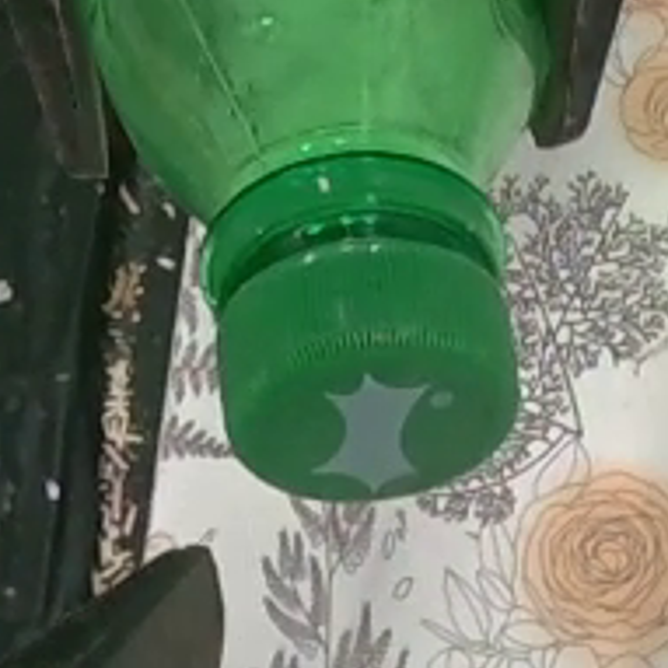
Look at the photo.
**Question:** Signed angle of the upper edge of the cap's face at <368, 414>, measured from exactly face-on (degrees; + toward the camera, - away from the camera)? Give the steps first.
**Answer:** Normal (right, down, forward): (0.09, 0.67, -0.74)
Result: 46

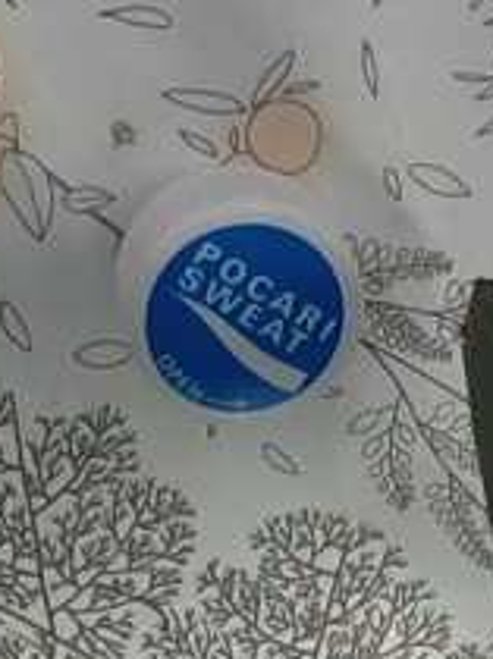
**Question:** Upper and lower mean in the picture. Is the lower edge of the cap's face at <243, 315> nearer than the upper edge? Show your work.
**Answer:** Normal (right, down, forward): (0.13, 0.35, -0.93)
Result: No

